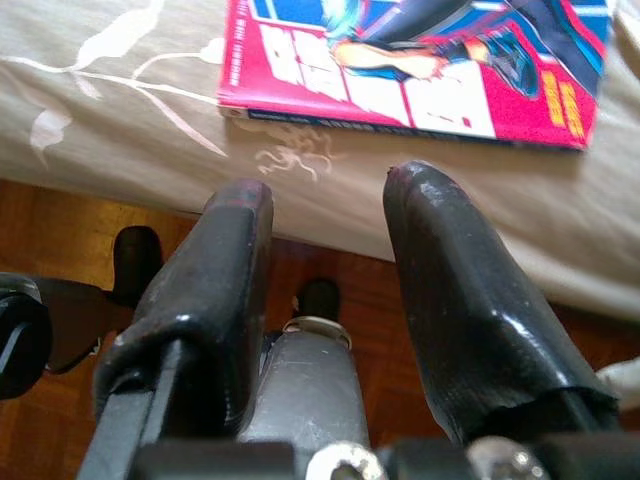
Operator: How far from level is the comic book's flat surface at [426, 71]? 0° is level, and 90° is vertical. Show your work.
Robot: Normal (right, down, forward): [-0.04, 0.05, -1.00]
Up: [-0.05, 0.13, -0.99]
Result: 5 degrees
